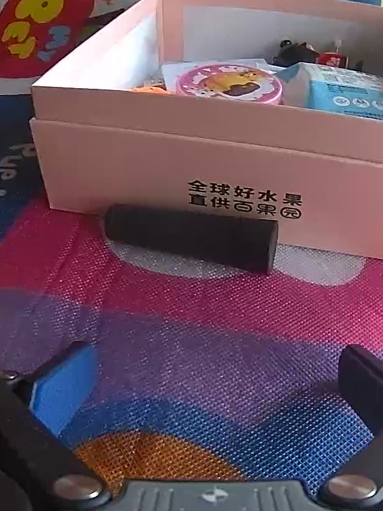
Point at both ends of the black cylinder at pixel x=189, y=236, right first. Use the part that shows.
x=276, y=251 and x=101, y=220
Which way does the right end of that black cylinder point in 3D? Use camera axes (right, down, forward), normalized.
(0.94, 0.18, -0.29)
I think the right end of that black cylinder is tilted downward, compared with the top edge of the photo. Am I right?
yes
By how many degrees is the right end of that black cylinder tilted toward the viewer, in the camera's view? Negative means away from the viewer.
18
